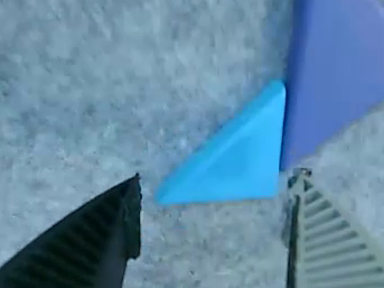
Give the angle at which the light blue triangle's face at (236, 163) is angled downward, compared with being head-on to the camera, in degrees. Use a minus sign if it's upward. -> 35
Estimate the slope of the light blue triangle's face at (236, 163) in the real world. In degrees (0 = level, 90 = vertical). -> 4 degrees
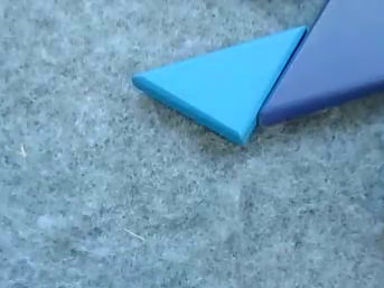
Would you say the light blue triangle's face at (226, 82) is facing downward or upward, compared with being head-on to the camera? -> up
